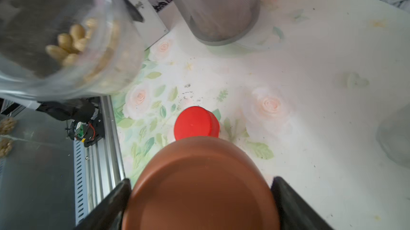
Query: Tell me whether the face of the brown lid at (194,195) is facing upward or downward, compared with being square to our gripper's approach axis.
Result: Upward
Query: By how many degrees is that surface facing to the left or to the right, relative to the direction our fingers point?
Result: 1 degree to the left
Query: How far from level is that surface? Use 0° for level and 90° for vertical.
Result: 34 degrees
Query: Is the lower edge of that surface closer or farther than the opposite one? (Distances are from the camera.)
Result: Farther
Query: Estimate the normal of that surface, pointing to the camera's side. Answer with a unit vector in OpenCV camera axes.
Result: x=0.01, y=0.16, z=-0.99
